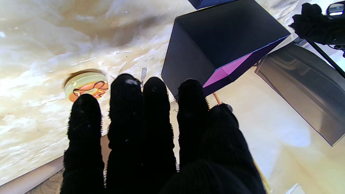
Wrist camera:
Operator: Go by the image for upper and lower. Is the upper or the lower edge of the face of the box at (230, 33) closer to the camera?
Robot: lower
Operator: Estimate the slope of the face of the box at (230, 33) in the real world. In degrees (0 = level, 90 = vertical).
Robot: 89 deg
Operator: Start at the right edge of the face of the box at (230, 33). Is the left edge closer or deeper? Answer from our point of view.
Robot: closer
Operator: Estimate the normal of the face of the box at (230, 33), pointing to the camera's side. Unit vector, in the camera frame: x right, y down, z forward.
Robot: (0.16, -0.41, -0.90)
